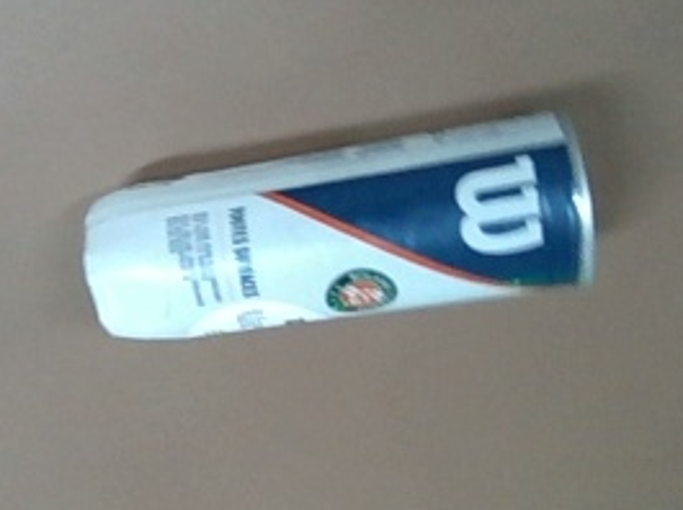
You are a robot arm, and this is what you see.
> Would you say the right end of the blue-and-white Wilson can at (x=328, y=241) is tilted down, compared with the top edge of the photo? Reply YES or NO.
NO
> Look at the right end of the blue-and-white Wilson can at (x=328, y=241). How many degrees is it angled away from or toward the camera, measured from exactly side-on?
Toward by 6 degrees
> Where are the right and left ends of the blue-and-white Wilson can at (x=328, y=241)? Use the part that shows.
(x=590, y=199) and (x=86, y=279)
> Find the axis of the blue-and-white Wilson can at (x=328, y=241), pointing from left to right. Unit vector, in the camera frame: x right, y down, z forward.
(0.98, -0.16, -0.09)
